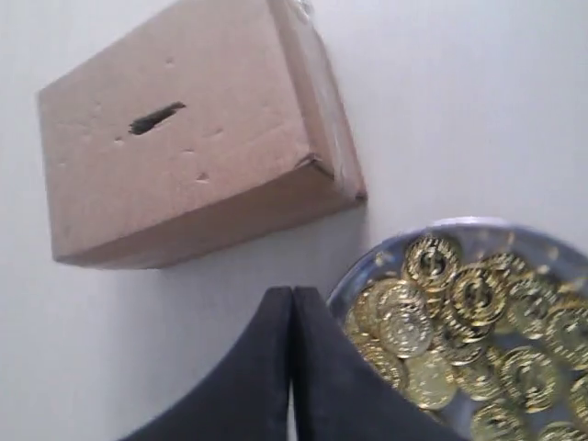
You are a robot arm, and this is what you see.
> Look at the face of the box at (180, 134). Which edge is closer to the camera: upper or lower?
The lower edge.
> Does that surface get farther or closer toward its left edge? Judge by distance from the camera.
Farther.
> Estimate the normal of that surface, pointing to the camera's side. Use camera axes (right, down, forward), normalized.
x=-0.42, y=-0.10, z=-0.90
